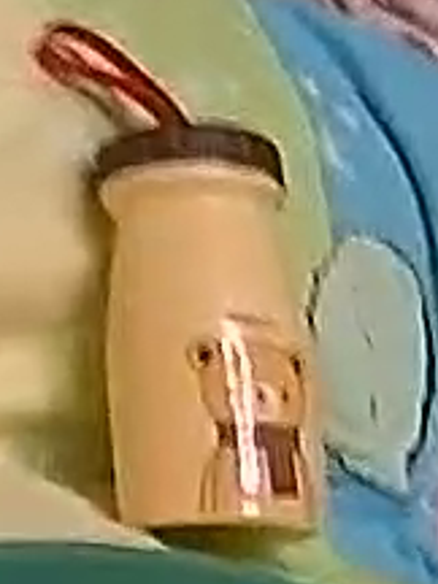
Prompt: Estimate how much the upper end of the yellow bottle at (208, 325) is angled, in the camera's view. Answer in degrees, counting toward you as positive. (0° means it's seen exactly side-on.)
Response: -21

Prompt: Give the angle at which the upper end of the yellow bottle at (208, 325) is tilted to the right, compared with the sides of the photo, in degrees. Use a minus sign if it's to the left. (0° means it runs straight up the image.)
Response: -5

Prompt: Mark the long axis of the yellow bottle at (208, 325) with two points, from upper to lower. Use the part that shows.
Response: (186, 122) and (223, 531)

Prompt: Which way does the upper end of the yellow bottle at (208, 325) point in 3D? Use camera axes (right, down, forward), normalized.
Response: (-0.05, -0.93, 0.38)

